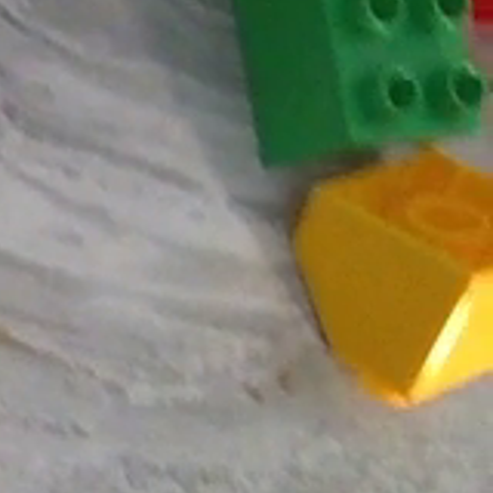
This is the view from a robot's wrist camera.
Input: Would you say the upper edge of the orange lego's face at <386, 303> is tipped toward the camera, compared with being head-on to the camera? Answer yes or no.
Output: Yes.
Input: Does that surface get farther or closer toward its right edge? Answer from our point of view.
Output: Closer.
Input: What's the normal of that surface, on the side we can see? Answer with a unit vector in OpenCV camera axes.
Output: [-0.64, 0.23, -0.74]
